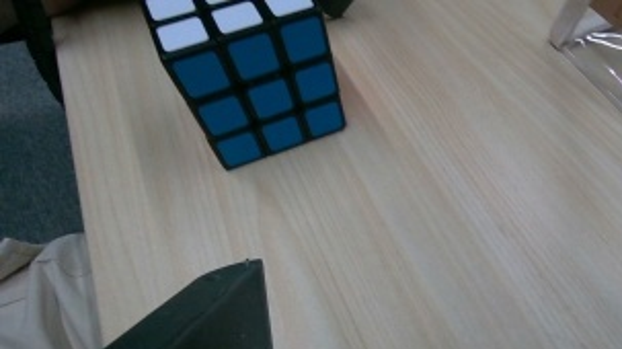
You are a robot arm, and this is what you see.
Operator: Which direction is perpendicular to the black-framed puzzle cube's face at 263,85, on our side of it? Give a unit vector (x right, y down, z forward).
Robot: (0.32, 0.67, -0.67)
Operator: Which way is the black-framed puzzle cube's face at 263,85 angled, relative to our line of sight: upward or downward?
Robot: Down.
